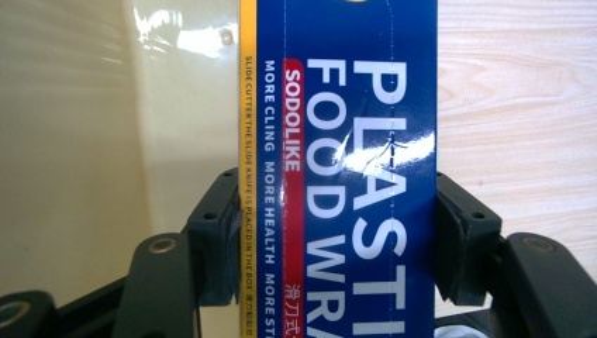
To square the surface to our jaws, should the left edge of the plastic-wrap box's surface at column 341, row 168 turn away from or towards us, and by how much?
turn it 4 deg away from us
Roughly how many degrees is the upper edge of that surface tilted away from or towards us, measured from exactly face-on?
2 deg towards
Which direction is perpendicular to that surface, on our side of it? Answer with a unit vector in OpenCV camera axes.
[0.07, 0.04, -1.00]
